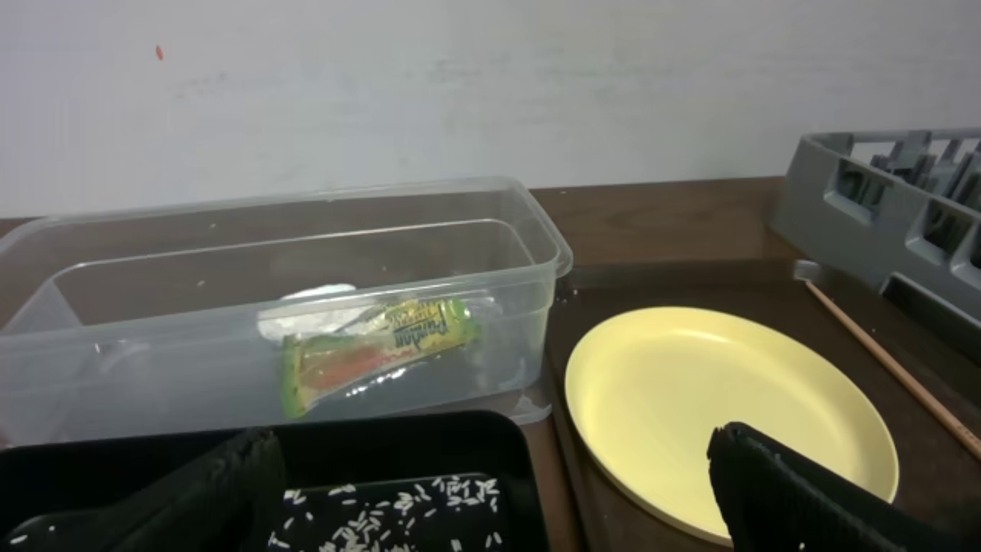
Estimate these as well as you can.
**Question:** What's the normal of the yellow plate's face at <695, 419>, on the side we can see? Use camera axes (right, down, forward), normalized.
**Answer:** x=0.01, y=-0.84, z=-0.54

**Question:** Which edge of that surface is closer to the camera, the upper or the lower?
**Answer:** lower

